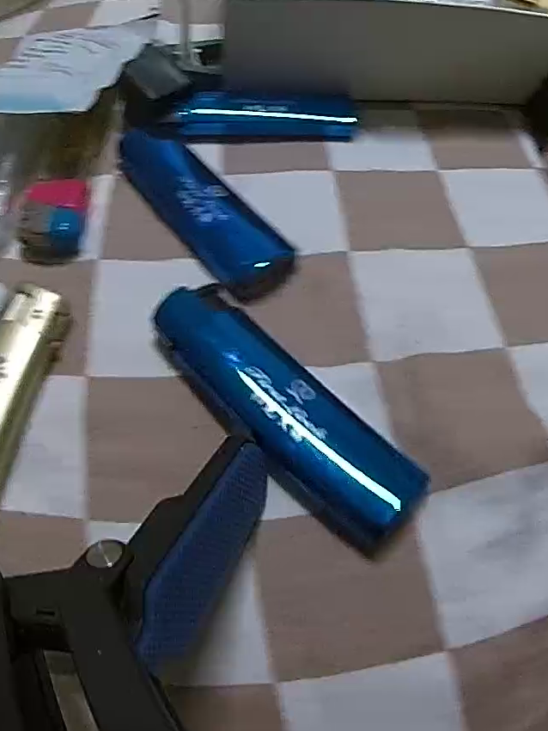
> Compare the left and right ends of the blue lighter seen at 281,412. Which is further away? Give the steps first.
Ends: right 403,521; left 170,293
Axis, left to right (right, down, forward): x=0.67, y=0.64, z=-0.39
Result: the left end
